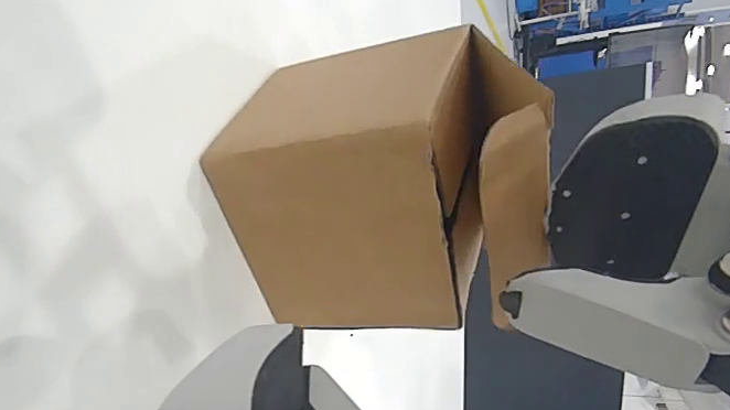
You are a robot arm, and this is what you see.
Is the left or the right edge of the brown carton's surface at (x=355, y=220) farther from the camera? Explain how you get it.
Normal (right, down, forward): x=-0.27, y=0.53, z=-0.81
Result: left
